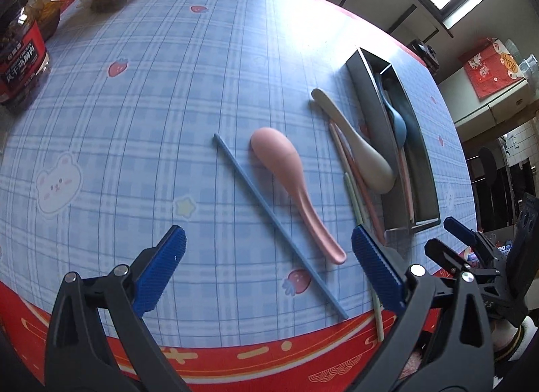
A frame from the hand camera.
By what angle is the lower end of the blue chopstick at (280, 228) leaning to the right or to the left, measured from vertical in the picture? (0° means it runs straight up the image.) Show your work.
Ends: lower (347, 318); upper (216, 132)
Result: 35 deg right
